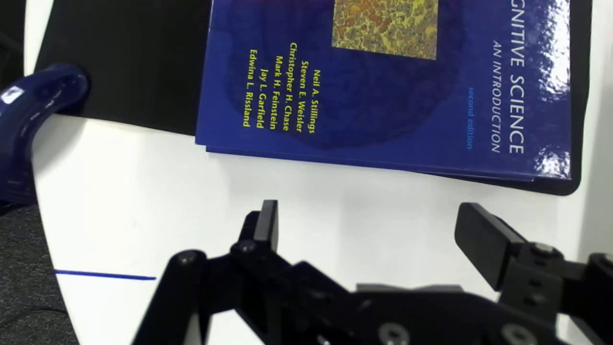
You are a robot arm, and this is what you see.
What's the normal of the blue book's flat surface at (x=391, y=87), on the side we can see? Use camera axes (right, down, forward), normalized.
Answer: (0.12, -0.10, -0.99)
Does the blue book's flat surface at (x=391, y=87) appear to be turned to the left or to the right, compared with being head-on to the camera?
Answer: Right.
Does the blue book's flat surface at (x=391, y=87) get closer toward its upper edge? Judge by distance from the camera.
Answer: No.
